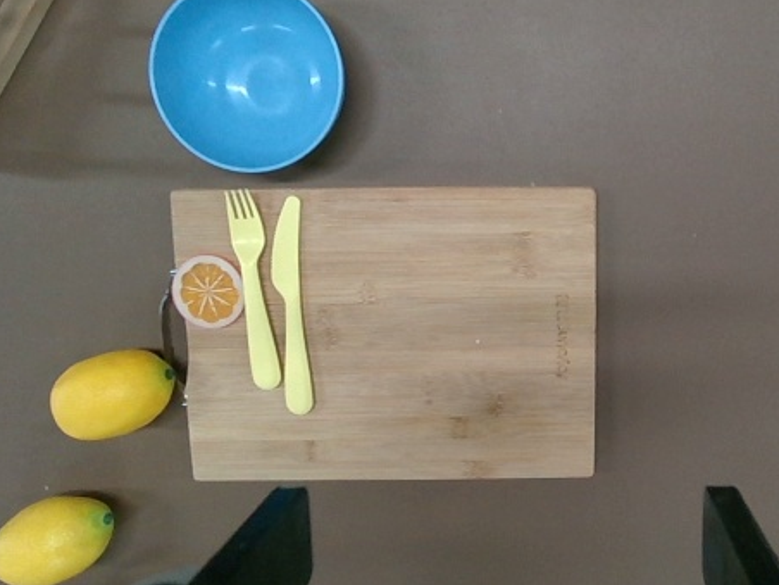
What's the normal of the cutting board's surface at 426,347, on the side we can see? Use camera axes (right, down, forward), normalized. [-0.20, 0.19, -0.96]
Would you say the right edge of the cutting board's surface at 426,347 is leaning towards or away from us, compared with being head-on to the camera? Towards
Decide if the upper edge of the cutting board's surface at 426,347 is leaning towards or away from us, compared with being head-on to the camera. Towards
